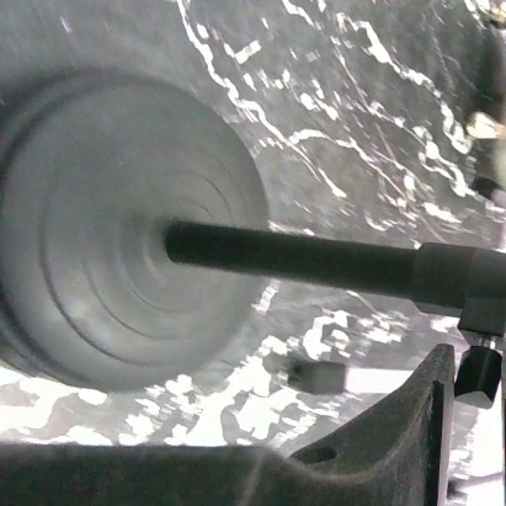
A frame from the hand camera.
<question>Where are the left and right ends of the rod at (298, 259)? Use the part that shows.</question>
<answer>(164, 239) and (413, 277)</answer>
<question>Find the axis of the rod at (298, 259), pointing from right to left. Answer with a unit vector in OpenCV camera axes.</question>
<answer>(-0.76, -0.12, 0.63)</answer>
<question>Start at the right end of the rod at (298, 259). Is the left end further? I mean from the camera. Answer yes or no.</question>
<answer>Yes.</answer>
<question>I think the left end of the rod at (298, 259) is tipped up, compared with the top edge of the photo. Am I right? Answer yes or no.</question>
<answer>Yes.</answer>
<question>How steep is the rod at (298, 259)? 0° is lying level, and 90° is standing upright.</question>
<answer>88°.</answer>
